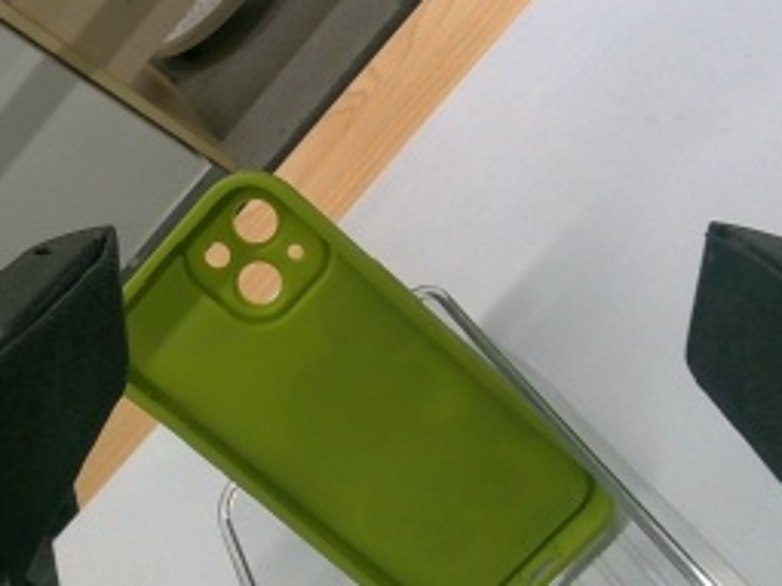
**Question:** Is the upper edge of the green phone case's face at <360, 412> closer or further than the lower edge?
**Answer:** Closer.

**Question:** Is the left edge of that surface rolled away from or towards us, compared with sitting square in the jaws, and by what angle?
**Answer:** 0 degrees.

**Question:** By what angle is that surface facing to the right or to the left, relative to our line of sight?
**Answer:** 2 degrees to the right.

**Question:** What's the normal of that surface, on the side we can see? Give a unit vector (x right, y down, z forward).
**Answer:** x=0.08, y=0.28, z=-0.96

